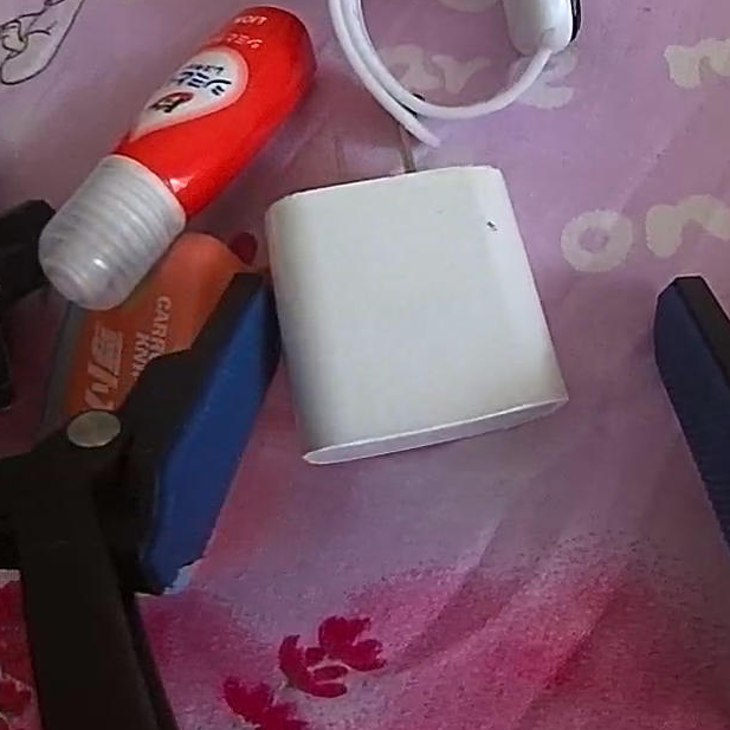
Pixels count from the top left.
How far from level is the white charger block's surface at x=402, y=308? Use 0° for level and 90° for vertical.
10°
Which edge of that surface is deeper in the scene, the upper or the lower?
Upper
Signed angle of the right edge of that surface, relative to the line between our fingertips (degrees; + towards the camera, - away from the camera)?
0
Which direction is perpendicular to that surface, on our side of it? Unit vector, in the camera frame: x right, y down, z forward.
x=-0.12, y=-0.17, z=-0.98
